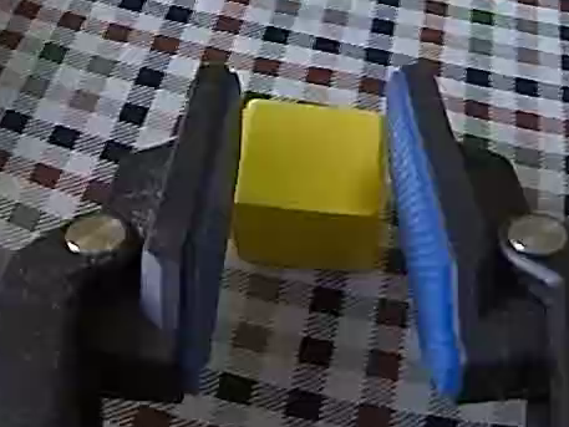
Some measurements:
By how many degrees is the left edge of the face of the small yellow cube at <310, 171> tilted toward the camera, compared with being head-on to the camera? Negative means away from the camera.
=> 2
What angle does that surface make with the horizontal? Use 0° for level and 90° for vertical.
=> 5 deg
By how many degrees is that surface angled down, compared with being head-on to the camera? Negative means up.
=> -28
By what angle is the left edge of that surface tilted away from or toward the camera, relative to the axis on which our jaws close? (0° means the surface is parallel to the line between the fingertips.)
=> 1 deg toward the camera
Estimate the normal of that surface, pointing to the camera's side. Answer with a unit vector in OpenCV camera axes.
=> (0.00, -0.43, -0.90)
